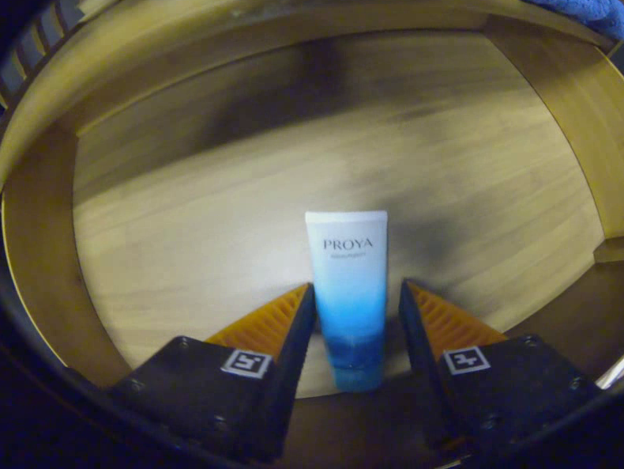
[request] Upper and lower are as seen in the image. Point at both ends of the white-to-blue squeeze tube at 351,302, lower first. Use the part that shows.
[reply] 360,391 and 343,211
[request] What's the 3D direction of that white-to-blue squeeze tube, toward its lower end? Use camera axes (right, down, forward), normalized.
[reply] x=0.08, y=0.98, z=0.20
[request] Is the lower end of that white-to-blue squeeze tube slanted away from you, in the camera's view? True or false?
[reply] True
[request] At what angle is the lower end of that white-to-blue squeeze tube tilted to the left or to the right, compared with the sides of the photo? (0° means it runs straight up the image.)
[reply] 5 deg right
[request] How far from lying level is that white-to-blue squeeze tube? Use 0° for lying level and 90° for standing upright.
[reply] 14 deg
